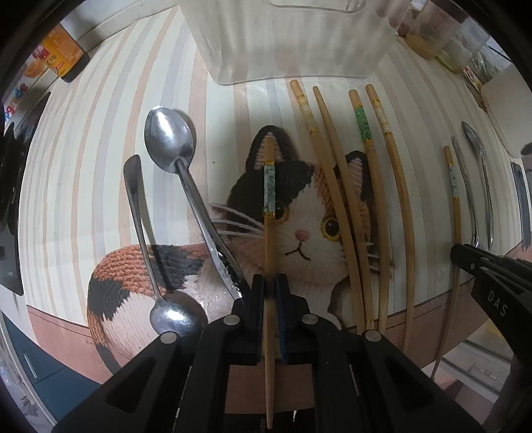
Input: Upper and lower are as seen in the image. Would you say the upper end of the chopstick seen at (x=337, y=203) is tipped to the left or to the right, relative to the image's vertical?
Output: left
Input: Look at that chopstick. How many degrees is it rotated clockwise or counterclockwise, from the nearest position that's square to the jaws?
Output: 14 deg CCW
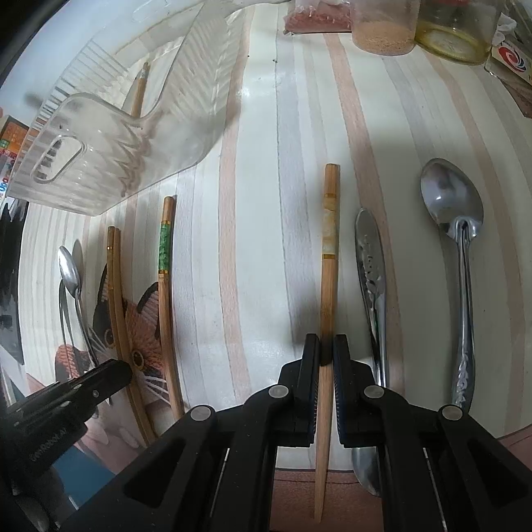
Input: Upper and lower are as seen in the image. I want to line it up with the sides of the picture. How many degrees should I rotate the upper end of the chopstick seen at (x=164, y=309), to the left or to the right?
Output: turn it 3 deg right
